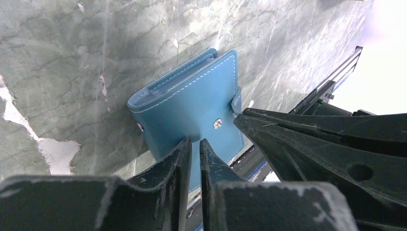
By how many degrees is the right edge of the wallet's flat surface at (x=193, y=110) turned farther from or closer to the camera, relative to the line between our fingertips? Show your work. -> Normal (right, down, forward): [0.63, 0.45, -0.63]
Line between the fingertips: [1.00, 0.01, 0.00]
Result: 39° farther from the camera
